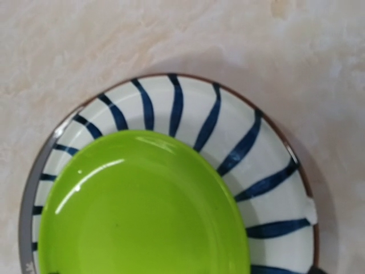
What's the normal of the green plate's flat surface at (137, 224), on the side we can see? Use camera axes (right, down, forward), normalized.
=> [-0.38, -0.18, -0.91]
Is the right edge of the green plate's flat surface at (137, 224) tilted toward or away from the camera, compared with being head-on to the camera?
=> toward the camera
